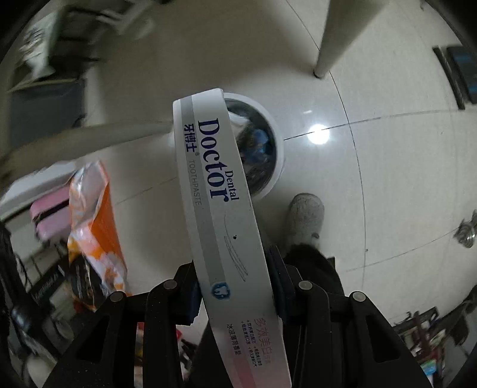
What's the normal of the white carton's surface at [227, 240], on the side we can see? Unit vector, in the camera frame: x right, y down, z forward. [0.01, -0.23, -0.97]
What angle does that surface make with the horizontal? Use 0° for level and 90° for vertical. 35°
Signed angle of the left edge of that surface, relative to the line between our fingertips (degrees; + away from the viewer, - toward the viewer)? 0
